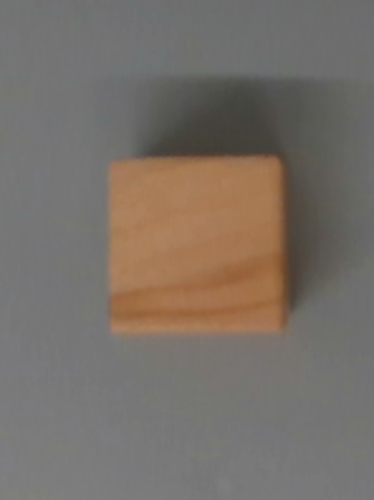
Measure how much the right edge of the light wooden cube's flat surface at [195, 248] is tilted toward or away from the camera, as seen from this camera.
6 deg toward the camera
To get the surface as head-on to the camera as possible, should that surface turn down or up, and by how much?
turn it 3 deg up
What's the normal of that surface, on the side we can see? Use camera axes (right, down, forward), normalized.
(-0.11, 0.04, -0.99)
